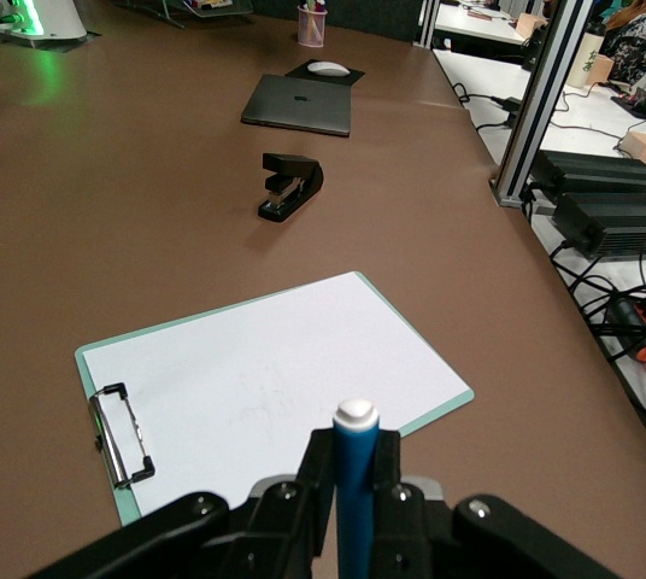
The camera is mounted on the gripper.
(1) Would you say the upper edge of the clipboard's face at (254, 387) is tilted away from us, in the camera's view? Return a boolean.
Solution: true
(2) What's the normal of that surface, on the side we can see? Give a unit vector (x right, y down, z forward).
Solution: [0.09, -0.77, -0.63]
